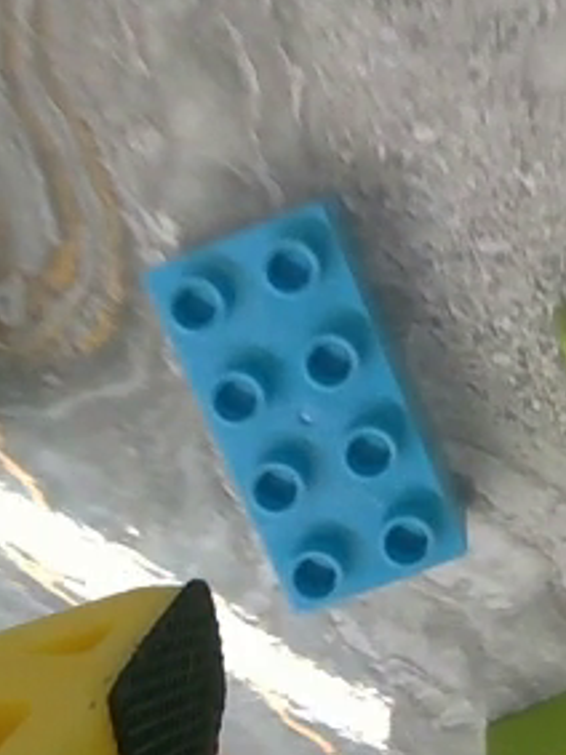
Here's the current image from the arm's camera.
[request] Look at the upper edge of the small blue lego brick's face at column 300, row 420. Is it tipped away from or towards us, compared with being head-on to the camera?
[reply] towards
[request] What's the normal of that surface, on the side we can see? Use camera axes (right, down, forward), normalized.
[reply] (-0.14, 0.26, -0.96)
